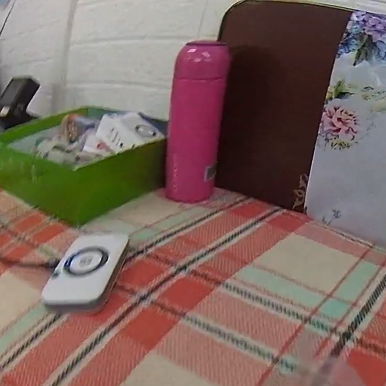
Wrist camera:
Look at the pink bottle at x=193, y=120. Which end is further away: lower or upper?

The lower end.

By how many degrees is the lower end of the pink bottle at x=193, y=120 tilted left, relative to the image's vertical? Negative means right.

8

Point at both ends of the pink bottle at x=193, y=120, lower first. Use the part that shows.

x=186, y=202 and x=207, y=40

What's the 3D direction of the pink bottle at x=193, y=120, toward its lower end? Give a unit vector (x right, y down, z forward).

(-0.03, 0.91, 0.42)

